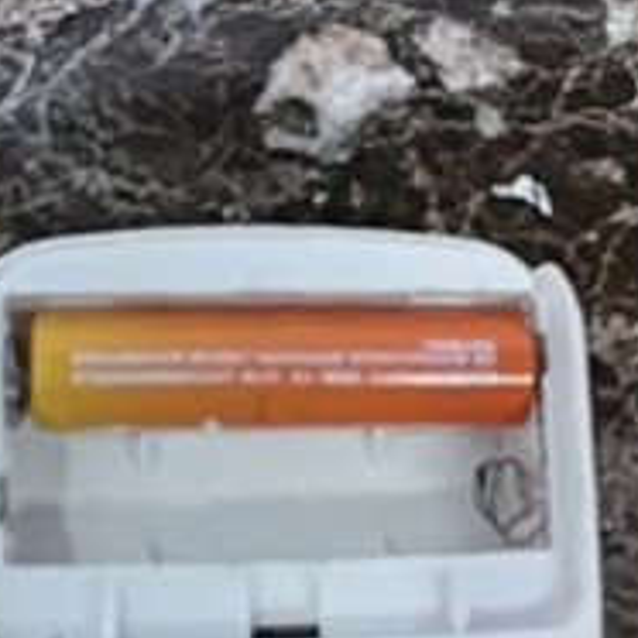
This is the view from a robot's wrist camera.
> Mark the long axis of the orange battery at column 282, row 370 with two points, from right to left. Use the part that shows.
column 536, row 374 and column 29, row 368
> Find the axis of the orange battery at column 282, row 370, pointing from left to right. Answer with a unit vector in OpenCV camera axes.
[0.99, 0.02, 0.15]
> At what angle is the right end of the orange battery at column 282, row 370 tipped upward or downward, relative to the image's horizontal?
Downward by 1°.
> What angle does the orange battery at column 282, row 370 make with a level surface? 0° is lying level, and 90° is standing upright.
1°.
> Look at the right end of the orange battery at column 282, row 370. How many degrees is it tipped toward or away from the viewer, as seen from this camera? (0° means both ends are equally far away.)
Away from the viewer by 7°.
